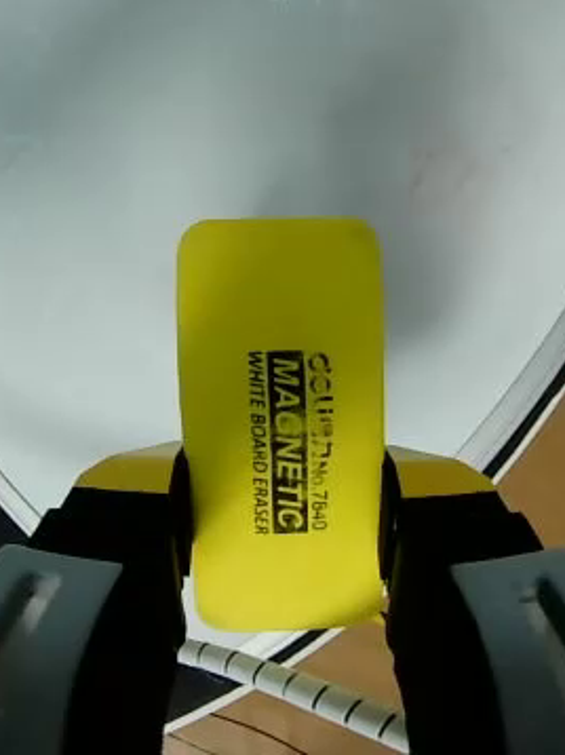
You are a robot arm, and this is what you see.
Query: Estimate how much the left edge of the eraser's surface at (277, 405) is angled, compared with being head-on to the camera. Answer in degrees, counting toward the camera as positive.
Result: 1
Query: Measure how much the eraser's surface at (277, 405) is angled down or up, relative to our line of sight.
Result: 6 degrees down
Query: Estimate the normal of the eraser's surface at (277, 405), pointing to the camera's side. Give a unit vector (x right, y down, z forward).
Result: (0.03, 0.04, -1.00)
